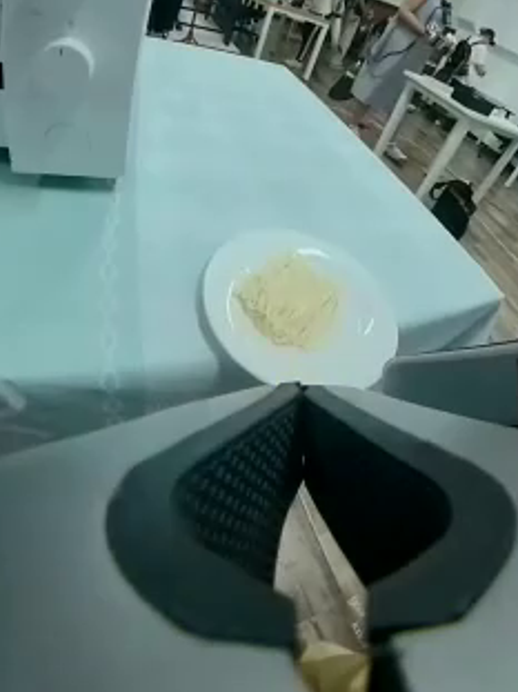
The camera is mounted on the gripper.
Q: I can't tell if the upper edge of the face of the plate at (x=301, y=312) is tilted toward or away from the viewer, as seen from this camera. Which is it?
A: away from the viewer
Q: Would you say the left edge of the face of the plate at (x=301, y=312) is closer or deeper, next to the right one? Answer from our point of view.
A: closer
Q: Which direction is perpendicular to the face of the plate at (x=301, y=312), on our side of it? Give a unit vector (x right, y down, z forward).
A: [0.28, -0.42, -0.87]
